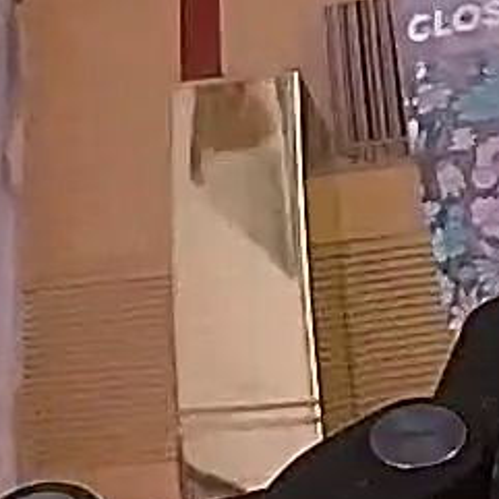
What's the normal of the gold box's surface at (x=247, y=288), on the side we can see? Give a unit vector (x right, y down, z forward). x=-0.27, y=-0.37, z=-0.89
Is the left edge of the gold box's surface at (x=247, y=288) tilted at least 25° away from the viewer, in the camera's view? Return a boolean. False
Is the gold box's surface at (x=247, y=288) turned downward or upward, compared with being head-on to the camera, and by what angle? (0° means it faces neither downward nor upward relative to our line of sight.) 21° upward
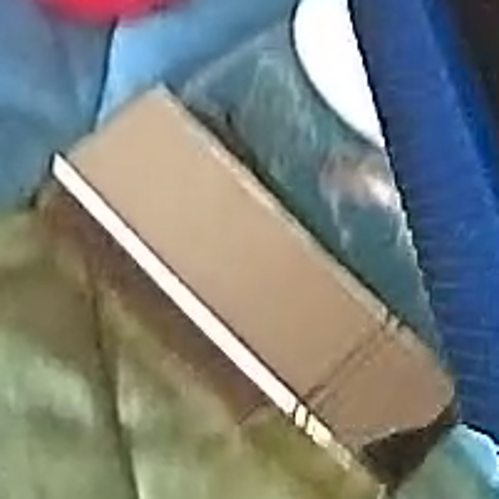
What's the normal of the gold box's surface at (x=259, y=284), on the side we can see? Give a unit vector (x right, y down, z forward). x=0.31, y=-0.26, z=-0.92
